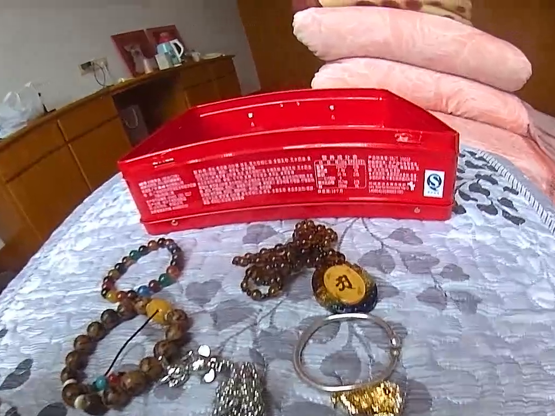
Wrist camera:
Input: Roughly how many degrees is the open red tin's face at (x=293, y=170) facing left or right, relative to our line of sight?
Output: 1 degree left
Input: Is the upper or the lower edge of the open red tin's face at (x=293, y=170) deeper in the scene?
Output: the lower edge
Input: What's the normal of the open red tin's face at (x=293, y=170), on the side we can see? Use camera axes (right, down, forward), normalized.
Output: [-0.06, 0.46, -0.89]
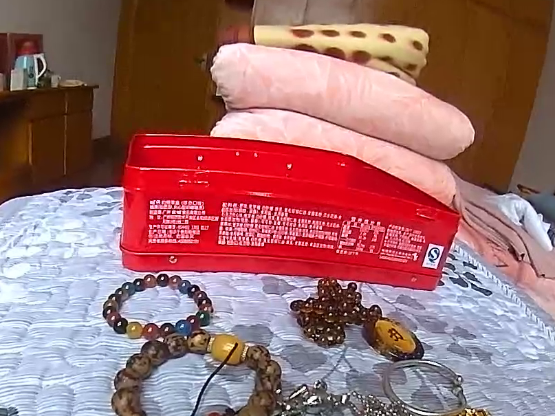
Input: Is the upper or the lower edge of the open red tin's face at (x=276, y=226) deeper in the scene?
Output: the lower edge
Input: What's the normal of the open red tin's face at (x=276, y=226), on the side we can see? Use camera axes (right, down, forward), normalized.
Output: [0.27, 0.28, -0.92]
